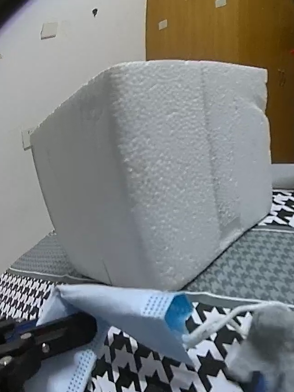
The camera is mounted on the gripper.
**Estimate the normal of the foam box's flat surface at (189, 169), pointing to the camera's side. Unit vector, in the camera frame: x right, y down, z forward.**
[0.63, 0.01, -0.78]

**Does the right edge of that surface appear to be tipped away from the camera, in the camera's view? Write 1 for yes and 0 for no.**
1

